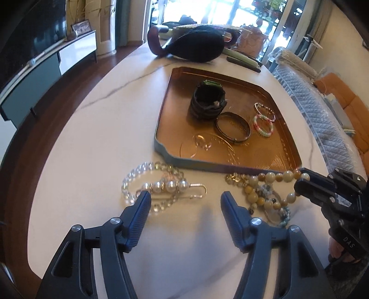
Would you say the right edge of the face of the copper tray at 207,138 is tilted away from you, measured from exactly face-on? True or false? True.
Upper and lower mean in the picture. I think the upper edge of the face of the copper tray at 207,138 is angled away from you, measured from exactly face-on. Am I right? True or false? True.
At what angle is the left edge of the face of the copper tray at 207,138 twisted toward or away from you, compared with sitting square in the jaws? 9° toward me.
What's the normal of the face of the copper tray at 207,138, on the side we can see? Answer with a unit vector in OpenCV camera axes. x=0.17, y=-0.55, z=-0.82
